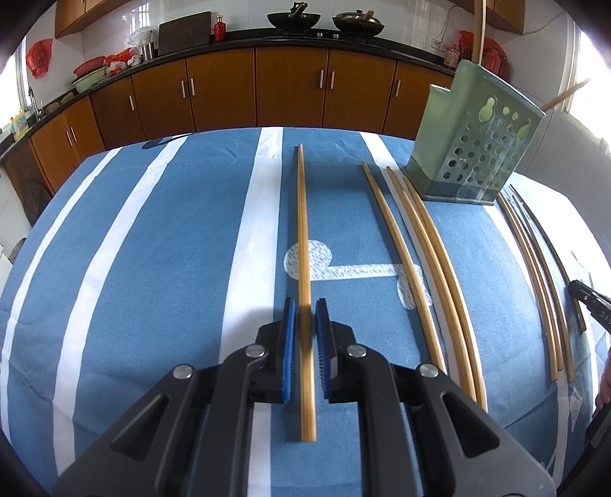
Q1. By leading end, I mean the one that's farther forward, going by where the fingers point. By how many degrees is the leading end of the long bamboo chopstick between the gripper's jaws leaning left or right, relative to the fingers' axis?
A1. Left by 2 degrees.

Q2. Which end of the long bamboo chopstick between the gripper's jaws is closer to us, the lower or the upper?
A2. The lower end.

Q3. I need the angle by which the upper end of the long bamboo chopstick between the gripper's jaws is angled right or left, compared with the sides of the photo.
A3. Left by 2 degrees.

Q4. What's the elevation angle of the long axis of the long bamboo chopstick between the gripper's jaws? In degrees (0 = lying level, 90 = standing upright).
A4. 0 degrees.

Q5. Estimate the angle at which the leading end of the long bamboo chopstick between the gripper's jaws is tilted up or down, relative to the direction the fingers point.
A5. Up by 36 degrees.

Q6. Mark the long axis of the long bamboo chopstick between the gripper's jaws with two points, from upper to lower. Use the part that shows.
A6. (300, 144) and (308, 441)

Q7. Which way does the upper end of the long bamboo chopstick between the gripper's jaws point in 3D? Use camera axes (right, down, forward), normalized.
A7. x=-0.03, y=-0.78, z=0.63

